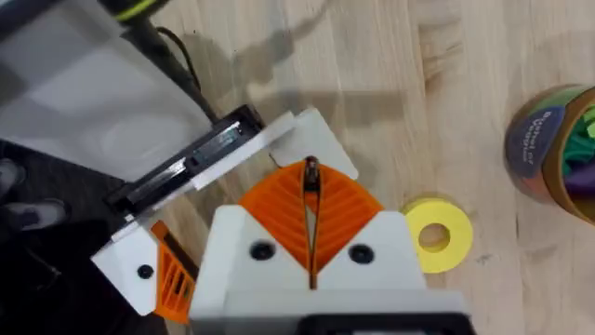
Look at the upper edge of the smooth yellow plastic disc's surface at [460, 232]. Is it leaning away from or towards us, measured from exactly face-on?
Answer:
Towards us.
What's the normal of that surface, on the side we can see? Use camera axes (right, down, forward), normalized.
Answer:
x=-0.01, y=0.18, z=-0.98
